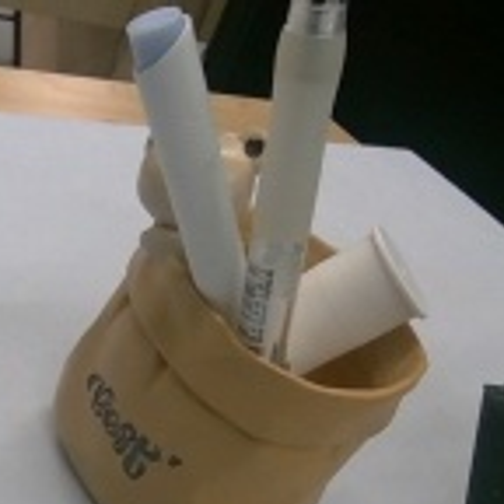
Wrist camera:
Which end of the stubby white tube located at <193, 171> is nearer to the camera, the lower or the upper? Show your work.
Ends: lower <230, 316>; upper <152, 10>
Axis, upper to lower (right, down, forward): x=0.18, y=0.79, z=0.58
Result: The upper end.
